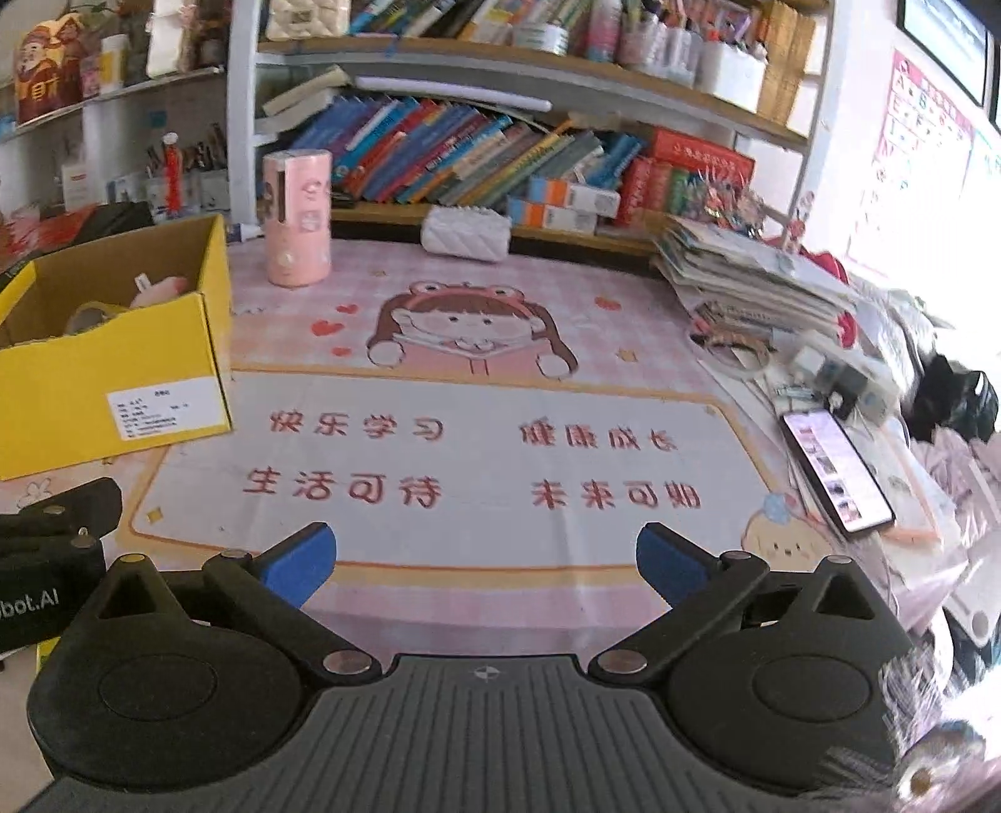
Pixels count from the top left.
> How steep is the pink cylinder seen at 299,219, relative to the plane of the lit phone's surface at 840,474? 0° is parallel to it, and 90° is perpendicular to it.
76°
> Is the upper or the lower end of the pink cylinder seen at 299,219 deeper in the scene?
the lower end
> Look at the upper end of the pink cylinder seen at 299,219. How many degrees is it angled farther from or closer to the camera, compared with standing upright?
farther from the camera by 1°
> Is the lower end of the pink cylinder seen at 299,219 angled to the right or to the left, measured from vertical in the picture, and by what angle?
to the left by 1°
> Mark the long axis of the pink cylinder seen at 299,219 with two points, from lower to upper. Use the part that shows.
299,287 and 301,150
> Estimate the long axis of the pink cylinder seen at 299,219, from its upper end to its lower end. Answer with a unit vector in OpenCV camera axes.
x=-0.18, y=0.79, z=0.58
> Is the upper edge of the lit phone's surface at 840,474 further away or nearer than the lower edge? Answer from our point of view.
further away
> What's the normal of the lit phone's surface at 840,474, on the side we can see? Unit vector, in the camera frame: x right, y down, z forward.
x=-0.05, y=-0.76, z=-0.65
